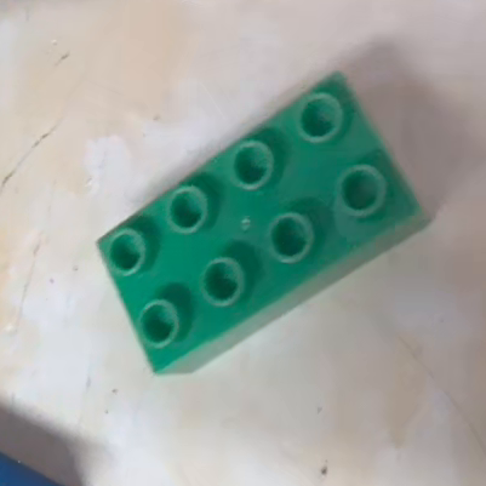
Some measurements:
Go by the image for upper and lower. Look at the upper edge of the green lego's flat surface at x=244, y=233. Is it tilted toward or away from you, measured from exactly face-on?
away
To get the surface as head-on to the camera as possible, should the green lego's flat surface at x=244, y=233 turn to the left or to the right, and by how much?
turn it right by 19 deg
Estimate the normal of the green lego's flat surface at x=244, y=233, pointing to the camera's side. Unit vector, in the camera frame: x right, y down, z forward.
(-0.32, -0.15, -0.94)
